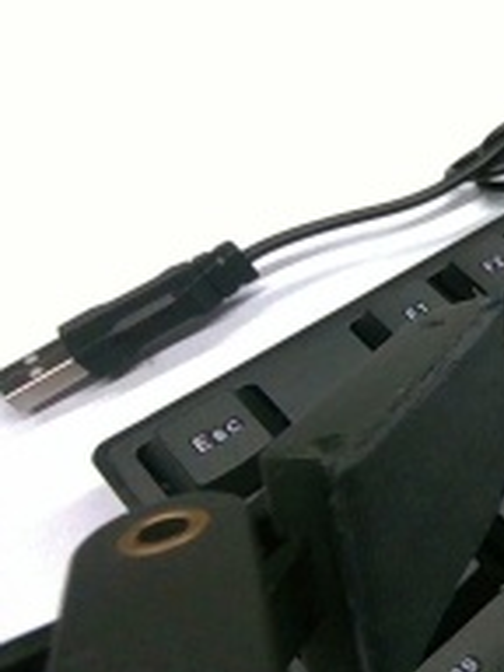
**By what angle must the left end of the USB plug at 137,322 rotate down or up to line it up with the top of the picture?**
Turn it 31° up.

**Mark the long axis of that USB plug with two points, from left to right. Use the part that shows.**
8,400 and 245,255

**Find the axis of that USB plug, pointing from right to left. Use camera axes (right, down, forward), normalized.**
[-0.78, 0.62, -0.05]

